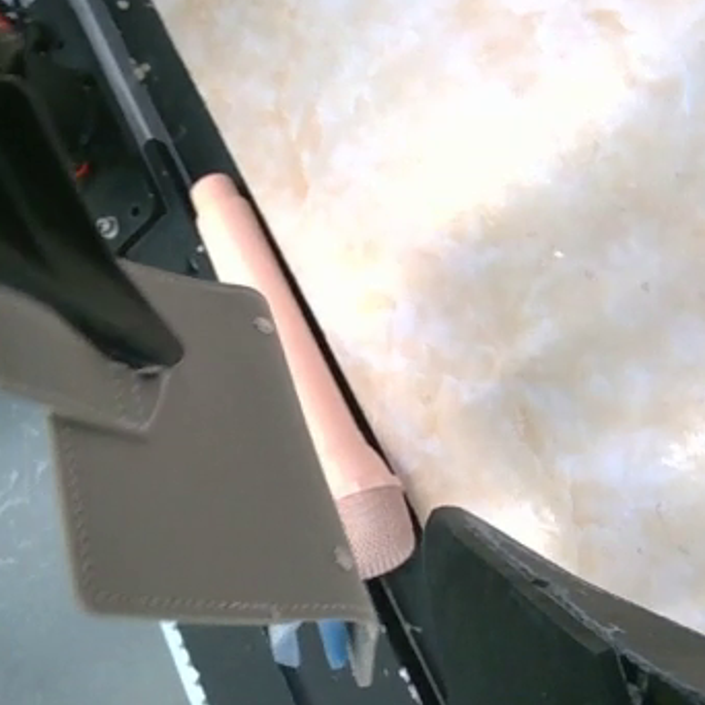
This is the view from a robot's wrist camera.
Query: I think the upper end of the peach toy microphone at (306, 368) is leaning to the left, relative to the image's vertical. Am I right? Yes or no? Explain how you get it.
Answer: Ends: upper (209, 174); lower (404, 564)
Result: yes
